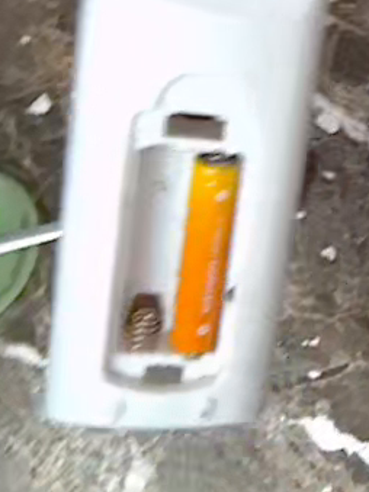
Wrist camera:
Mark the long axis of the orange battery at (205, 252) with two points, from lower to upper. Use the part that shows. (192, 356) and (218, 153)
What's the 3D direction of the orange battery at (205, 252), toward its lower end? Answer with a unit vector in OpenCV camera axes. (-0.08, 0.90, 0.43)
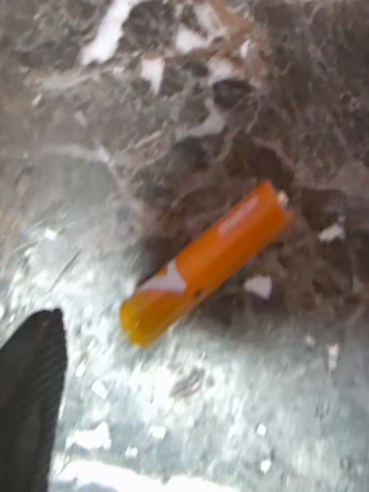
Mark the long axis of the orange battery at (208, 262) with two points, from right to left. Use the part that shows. (283, 197) and (125, 332)
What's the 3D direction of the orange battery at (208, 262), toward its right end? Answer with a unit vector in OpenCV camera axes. (0.76, -0.57, -0.29)
